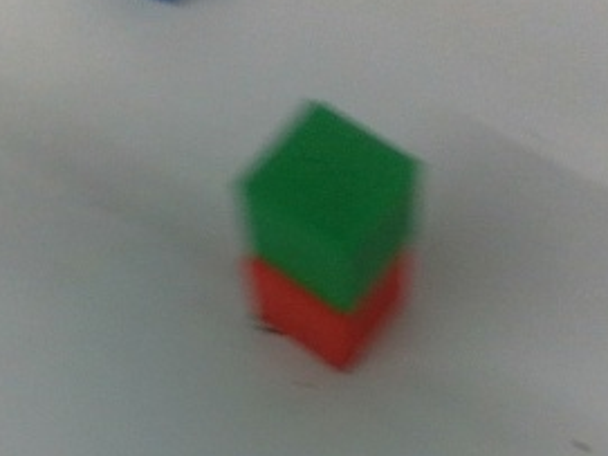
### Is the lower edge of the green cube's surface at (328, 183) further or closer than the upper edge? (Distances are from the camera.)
Closer

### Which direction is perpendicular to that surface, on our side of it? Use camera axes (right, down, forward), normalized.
(-0.03, -0.47, -0.88)

